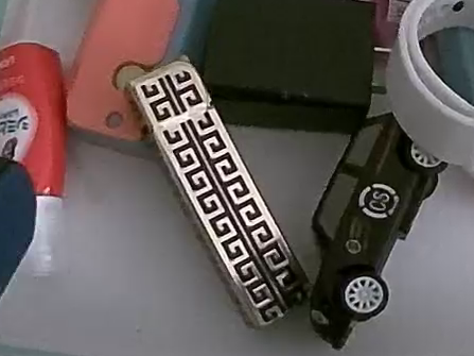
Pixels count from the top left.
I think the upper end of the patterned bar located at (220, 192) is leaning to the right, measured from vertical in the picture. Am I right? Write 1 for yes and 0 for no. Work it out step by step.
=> Ends: upper (161, 66); lower (283, 316)
Result: 0
